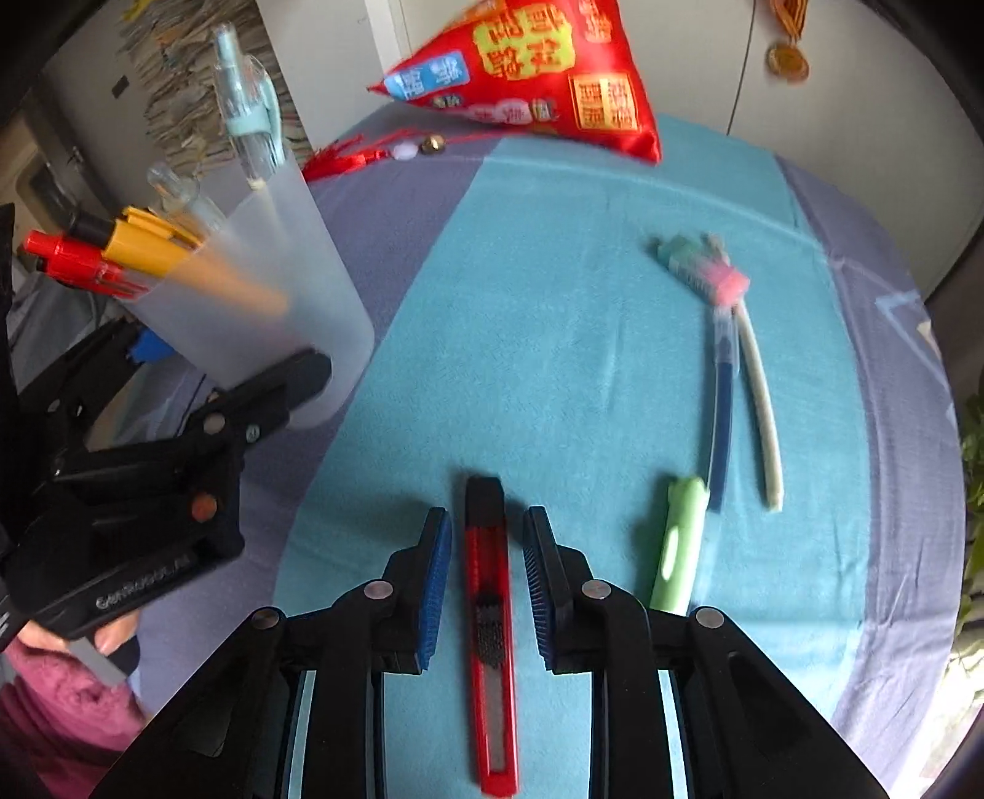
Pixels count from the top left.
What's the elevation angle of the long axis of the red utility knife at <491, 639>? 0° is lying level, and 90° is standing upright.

3 deg

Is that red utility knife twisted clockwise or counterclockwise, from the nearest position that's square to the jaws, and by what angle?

4 deg counterclockwise

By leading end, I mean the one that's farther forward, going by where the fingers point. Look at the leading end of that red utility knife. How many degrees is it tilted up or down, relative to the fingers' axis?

55 deg up

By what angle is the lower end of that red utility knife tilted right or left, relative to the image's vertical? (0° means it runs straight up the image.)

3 deg right

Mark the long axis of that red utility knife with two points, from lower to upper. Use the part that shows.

<500, 797> and <482, 476>

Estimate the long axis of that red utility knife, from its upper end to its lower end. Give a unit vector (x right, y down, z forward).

(0.05, 0.92, -0.39)

